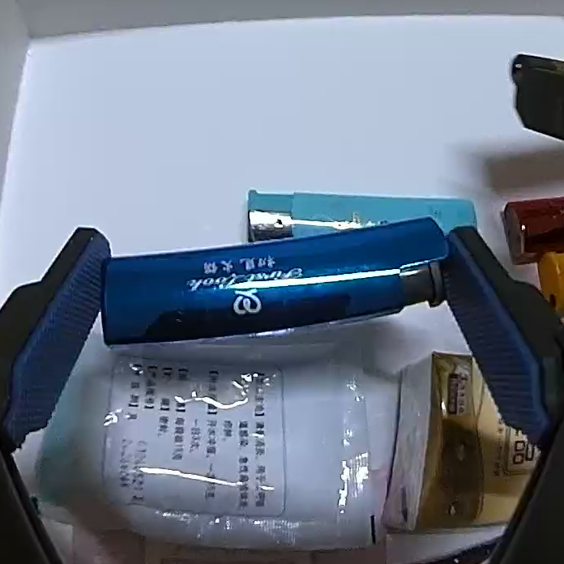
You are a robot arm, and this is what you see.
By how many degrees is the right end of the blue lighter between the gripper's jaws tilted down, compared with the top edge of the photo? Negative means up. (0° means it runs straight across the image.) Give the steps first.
Ends: right <454, 252>; left <99, 304>
Result: -8

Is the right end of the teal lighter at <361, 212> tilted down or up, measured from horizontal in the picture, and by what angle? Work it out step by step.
Ends: right <477, 205>; left <245, 215>
Result: Up by 2 degrees

